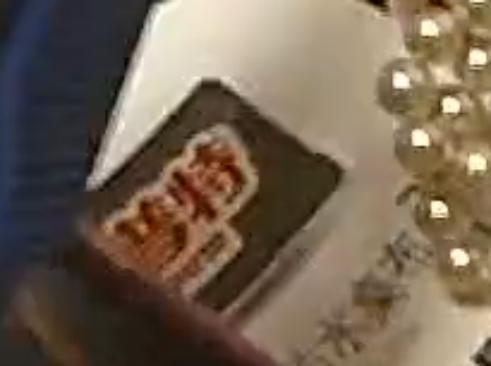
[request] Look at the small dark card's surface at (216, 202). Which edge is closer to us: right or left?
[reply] The right edge.
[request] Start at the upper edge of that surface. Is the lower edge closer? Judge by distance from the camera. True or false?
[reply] True.
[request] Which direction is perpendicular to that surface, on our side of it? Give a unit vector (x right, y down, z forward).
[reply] (-0.13, -0.28, -0.95)
